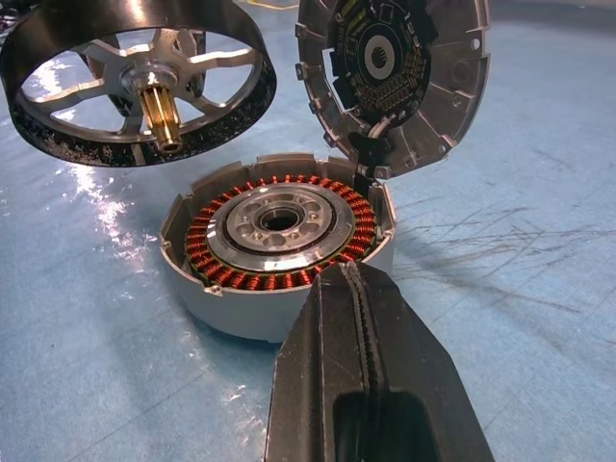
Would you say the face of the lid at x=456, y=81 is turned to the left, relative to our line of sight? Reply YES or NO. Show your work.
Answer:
Normal (right, down, forward): [-0.84, 0.32, -0.43]
Result: YES
